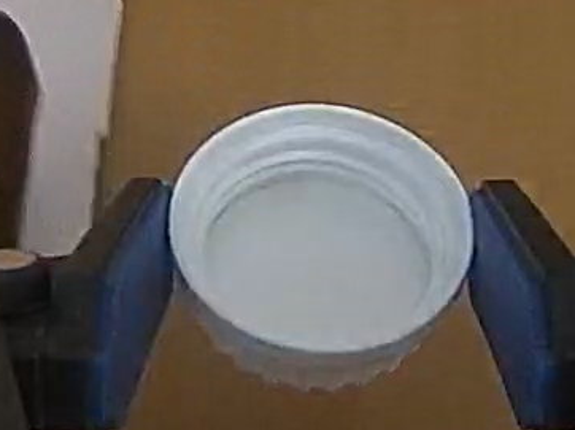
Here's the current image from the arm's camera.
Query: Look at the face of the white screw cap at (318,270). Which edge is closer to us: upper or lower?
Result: lower
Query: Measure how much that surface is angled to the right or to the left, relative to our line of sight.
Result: 0°
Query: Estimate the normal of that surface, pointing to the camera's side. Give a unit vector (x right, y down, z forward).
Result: x=-0.01, y=-0.57, z=-0.82
